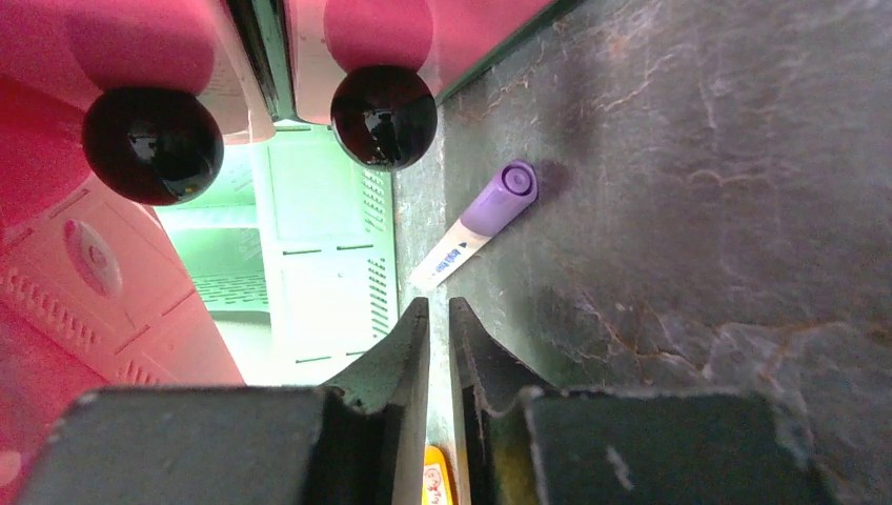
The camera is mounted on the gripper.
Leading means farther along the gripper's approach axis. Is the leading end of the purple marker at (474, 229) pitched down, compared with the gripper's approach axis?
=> Yes
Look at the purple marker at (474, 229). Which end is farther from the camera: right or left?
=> Left
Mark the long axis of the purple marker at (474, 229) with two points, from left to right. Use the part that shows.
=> (415, 287) and (533, 169)
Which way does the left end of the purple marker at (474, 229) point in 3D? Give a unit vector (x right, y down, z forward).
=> x=-0.26, y=0.27, z=0.93
